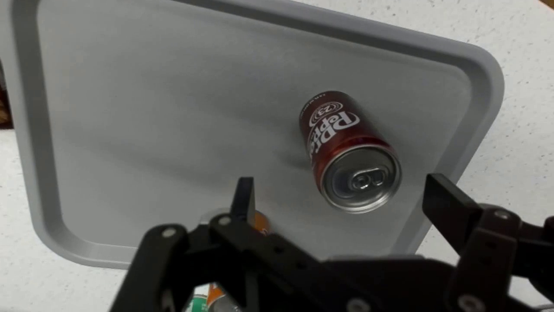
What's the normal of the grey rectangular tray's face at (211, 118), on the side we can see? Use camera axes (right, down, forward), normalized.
x=0.07, y=0.50, z=-0.86
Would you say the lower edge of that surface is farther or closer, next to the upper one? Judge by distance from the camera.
Farther
